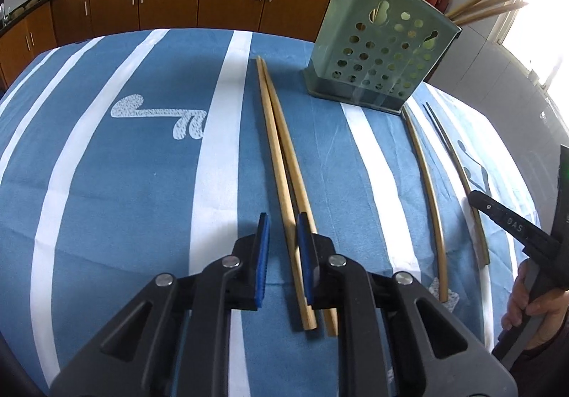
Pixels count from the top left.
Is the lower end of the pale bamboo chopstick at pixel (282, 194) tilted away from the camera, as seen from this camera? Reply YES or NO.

NO

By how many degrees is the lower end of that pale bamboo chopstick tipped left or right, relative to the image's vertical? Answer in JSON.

{"direction": "right", "degrees": 10}

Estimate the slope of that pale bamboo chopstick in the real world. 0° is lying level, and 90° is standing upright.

0°

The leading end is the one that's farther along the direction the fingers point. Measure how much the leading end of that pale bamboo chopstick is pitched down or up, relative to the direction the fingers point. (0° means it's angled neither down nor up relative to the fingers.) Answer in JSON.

{"direction": "up", "degrees": 42}

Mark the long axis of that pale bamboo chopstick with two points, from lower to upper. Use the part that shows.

(308, 330) and (258, 57)

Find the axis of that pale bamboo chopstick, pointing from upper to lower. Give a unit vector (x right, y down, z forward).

[0.17, 0.90, -0.41]

